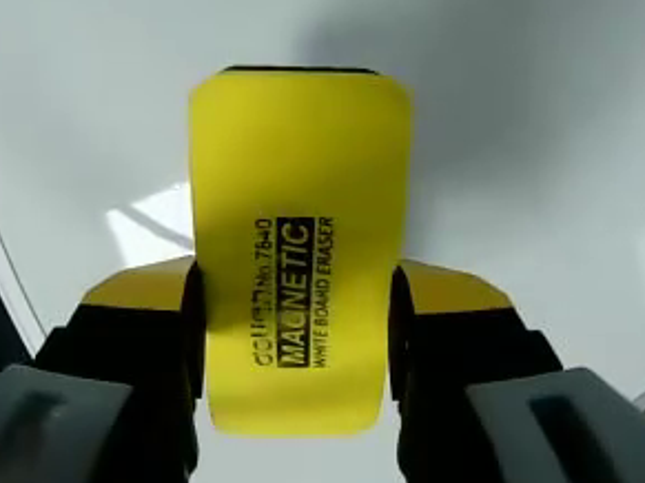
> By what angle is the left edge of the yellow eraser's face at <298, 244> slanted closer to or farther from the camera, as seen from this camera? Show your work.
Normal (right, down, forward): (0.09, 0.36, -0.93)
Result: 3 degrees closer
